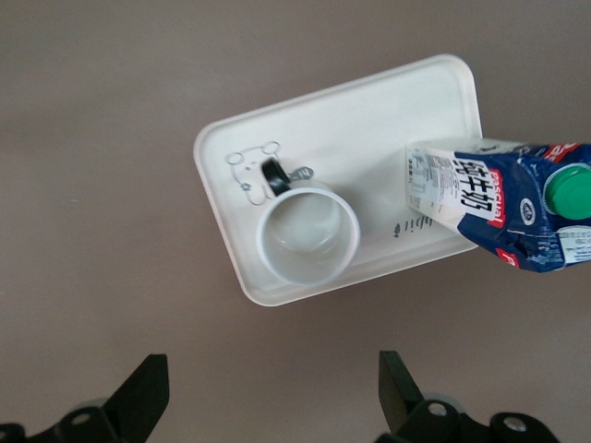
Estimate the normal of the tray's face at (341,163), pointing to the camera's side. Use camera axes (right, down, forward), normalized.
x=0.05, y=0.25, z=-0.97
